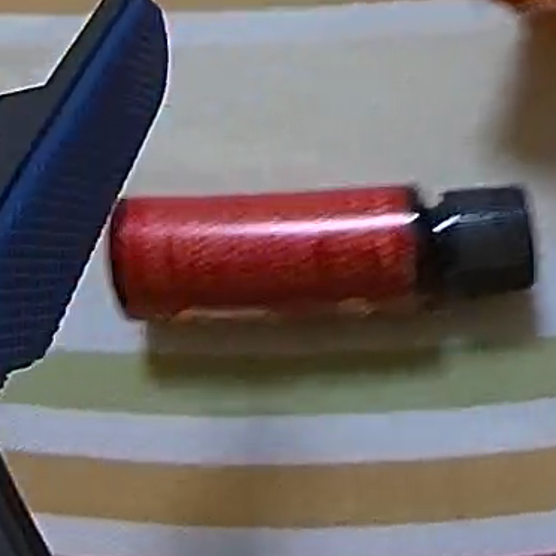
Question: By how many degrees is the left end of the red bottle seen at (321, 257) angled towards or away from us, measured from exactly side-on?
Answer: Away by 6 degrees

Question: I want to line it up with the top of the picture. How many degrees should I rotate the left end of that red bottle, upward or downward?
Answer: Turn it up by 4 degrees

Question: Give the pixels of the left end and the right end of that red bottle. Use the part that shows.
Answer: (107, 264) and (534, 232)

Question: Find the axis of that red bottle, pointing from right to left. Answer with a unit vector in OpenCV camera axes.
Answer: x=-0.99, y=0.09, z=0.14

